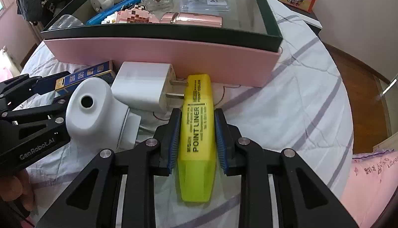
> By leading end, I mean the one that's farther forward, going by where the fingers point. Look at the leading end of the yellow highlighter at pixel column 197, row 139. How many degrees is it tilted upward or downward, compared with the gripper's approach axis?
40 degrees up
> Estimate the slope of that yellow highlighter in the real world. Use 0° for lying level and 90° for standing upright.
0 degrees
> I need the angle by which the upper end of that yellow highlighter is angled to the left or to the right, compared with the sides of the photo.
1 degree right
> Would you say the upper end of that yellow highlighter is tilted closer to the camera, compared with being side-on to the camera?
Nope
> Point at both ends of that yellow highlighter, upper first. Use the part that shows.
column 198, row 74 and column 197, row 202
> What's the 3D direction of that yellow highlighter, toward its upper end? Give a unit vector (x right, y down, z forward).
[0.00, -0.93, 0.36]
